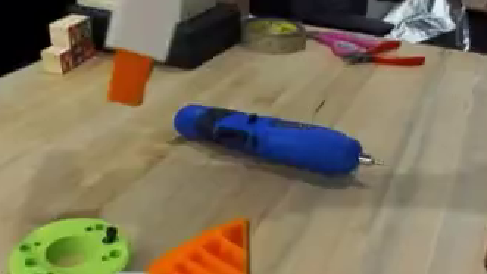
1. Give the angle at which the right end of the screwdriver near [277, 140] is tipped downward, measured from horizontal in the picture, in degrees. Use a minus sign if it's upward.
13
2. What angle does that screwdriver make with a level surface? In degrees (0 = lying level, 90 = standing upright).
2°
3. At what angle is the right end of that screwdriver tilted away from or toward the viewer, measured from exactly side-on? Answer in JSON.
{"direction": "toward", "degrees": 21}
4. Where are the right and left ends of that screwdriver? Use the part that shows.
[381, 164] and [175, 115]
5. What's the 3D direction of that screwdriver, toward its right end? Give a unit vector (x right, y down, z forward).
[0.89, 0.21, -0.40]
